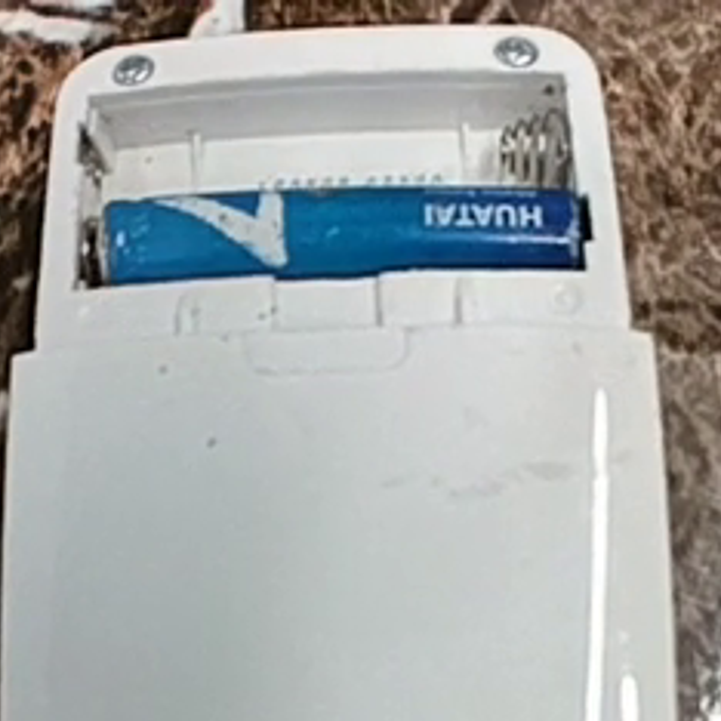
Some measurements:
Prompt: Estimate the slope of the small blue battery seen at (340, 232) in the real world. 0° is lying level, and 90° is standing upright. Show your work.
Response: Ends: right (580, 234); left (99, 247)
Axis, left to right (right, down, forward): [1.00, -0.02, -0.01]
Up: [-0.04, -0.36, -0.93]
Result: 1°

